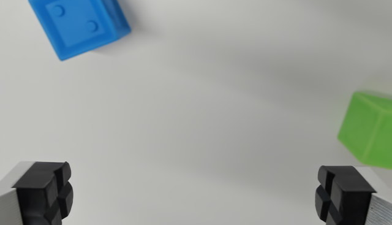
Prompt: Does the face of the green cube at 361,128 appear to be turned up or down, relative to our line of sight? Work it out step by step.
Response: Normal (right, down, forward): x=-0.97, y=-0.20, z=-0.10
Result: Up.

